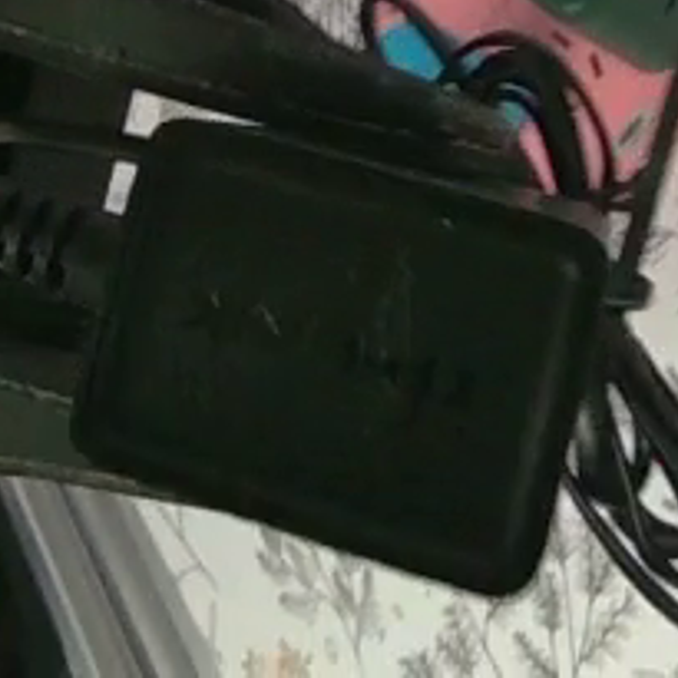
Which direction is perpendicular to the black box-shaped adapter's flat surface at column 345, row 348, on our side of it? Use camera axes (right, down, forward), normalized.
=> x=-0.19, y=0.12, z=-0.97
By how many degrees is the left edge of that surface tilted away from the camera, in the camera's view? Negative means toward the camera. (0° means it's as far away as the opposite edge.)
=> 11
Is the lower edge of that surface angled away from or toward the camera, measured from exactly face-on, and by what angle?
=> 8 deg away.
